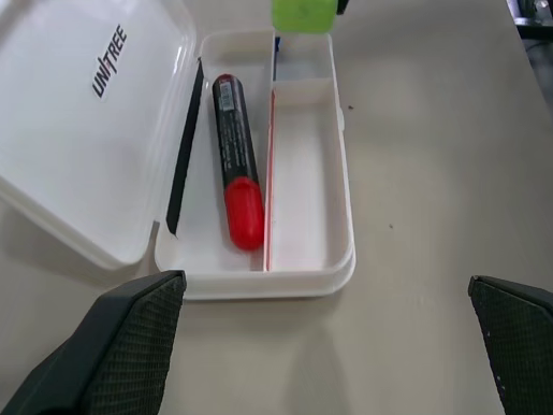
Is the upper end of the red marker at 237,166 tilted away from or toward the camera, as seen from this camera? away
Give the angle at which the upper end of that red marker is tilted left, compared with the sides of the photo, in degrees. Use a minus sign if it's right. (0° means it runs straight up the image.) 8
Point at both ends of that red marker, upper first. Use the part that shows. 224,74 and 250,250
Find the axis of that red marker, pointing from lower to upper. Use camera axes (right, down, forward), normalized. [-0.15, -0.79, 0.59]
